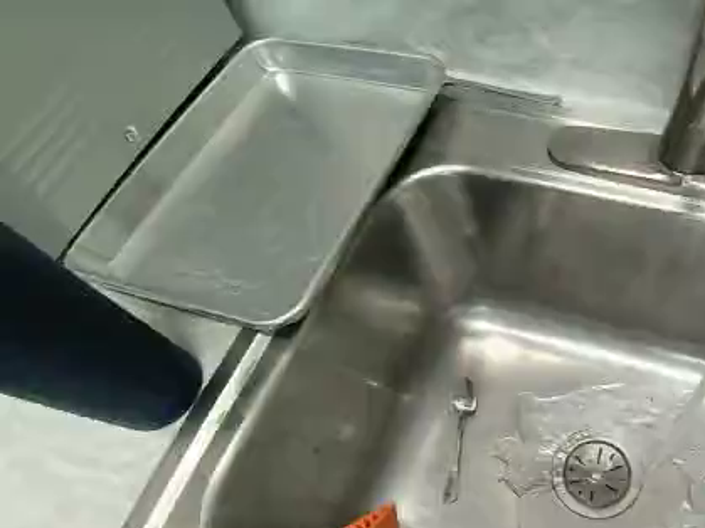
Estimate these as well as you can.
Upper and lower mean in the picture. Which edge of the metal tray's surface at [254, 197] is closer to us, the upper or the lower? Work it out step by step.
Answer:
Normal (right, down, forward): x=-0.38, y=-0.64, z=-0.67
Result: the lower edge
